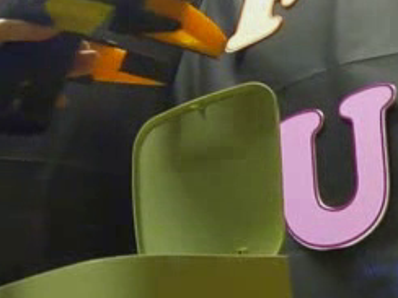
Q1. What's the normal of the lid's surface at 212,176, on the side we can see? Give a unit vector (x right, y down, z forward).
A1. (-0.64, -0.14, -0.76)

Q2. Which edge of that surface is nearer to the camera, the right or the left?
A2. The right edge

